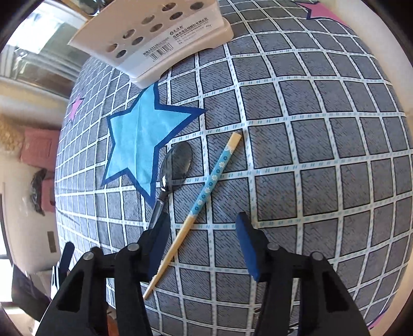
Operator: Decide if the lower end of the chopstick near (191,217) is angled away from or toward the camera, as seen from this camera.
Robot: away
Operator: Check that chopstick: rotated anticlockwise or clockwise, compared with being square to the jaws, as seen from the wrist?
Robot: clockwise
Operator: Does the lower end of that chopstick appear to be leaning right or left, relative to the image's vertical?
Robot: left
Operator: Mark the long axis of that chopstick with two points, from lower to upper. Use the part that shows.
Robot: (144,299) and (237,133)
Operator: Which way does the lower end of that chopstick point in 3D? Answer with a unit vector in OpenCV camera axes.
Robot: [-0.47, 0.88, 0.08]
